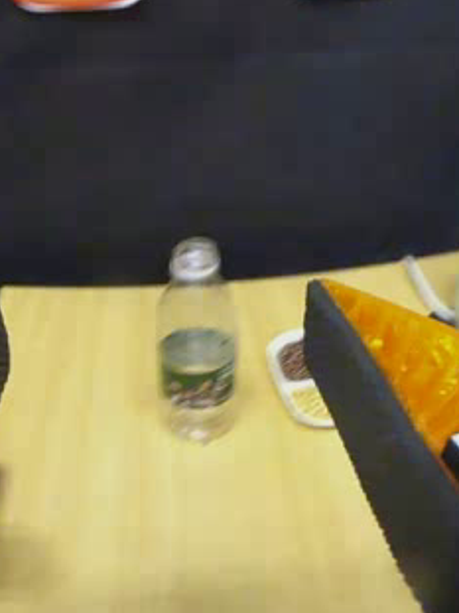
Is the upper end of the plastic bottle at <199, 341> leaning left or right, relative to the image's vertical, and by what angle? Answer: left by 2°
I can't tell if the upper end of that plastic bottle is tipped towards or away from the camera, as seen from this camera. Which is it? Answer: towards the camera
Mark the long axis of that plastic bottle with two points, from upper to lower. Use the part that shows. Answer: <196, 239> and <201, 442>
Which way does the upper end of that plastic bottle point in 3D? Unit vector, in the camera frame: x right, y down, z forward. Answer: (-0.02, -0.87, -0.50)
